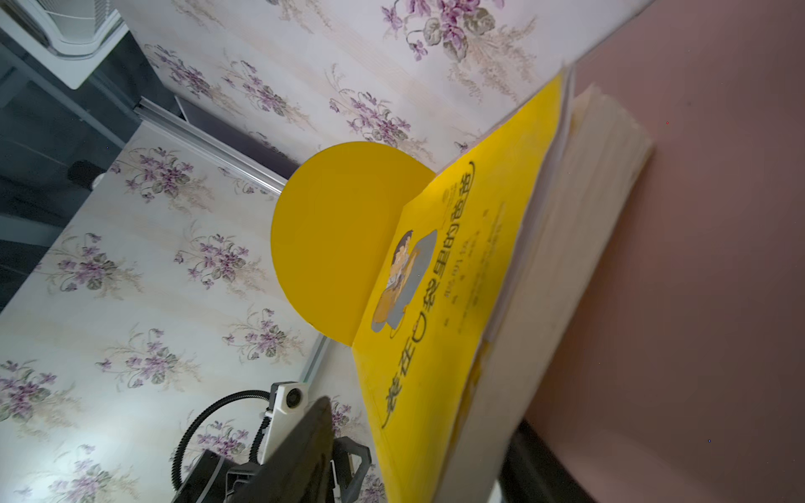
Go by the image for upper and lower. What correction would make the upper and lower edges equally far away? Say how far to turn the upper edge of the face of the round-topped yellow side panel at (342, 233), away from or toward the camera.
turn it toward the camera by 9 degrees
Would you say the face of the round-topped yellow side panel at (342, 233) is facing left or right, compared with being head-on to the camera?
right
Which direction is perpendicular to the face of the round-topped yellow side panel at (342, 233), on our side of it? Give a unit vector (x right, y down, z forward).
(0.34, -0.10, -0.93)
